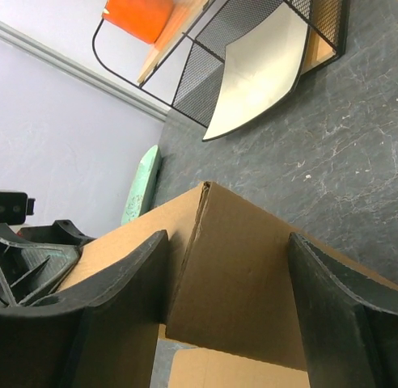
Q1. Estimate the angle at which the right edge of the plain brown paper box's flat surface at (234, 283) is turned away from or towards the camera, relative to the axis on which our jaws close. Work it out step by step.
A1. Normal (right, down, forward): (0.44, -0.21, -0.87)
Line between the fingertips: (0.99, -0.01, -0.11)
Result: Away from the camera by 32 deg.

